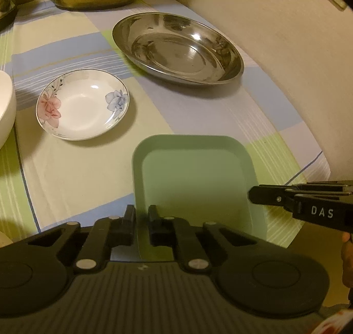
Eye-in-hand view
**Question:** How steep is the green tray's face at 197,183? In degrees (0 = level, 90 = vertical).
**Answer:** 3°.

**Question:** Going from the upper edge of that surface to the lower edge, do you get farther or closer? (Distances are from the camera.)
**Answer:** Closer.

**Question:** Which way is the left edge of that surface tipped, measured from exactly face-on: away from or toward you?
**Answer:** Toward.

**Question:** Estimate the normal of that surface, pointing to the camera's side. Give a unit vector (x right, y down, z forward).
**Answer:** [0.25, -0.35, -0.90]

